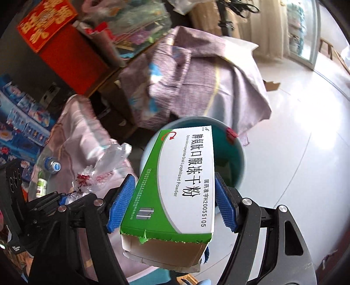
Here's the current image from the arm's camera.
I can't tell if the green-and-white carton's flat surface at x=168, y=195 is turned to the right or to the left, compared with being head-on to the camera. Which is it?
left
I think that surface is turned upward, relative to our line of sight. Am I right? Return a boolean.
true
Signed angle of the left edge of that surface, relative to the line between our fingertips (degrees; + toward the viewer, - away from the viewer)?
-11
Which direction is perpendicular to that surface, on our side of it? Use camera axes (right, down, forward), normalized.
x=-0.17, y=-0.79, z=-0.59
